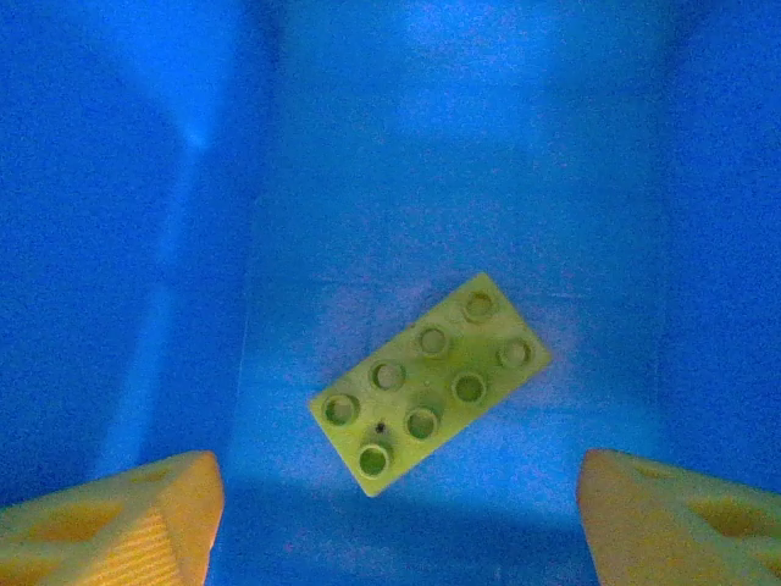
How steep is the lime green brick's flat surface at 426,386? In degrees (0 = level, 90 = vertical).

4°

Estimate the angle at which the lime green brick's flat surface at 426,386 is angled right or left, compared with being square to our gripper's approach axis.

8° left

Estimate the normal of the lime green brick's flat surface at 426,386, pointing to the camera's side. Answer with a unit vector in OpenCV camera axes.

(-0.13, -0.17, -0.98)

